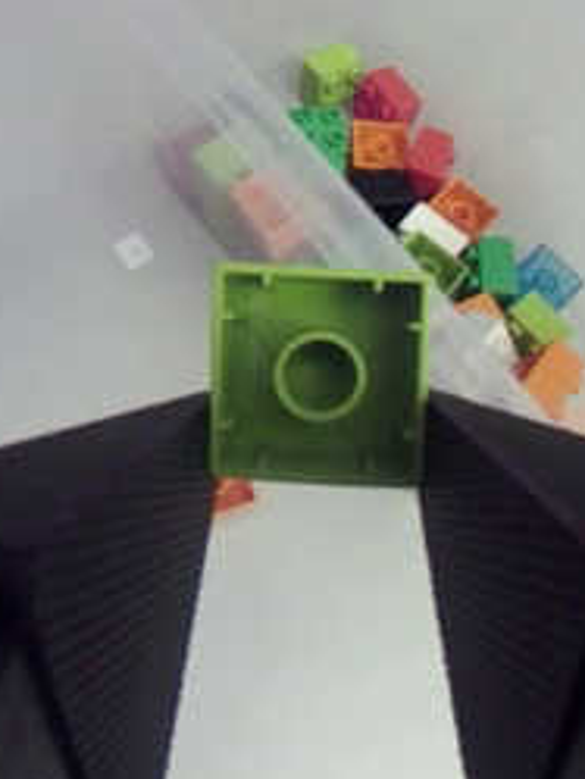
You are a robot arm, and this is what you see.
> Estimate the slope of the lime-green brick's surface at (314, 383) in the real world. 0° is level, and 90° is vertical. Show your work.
Normal (right, down, forward): [0.00, 0.06, -1.00]
Up: [0.09, -0.31, -0.95]
Result: 22 degrees
